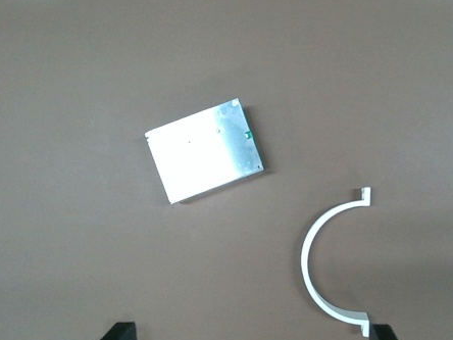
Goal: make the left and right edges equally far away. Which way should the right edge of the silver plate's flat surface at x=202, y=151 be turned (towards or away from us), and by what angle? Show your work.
Normal (right, down, forward): (-0.13, -0.04, -0.99)
Result: turn it away from us by 11 deg
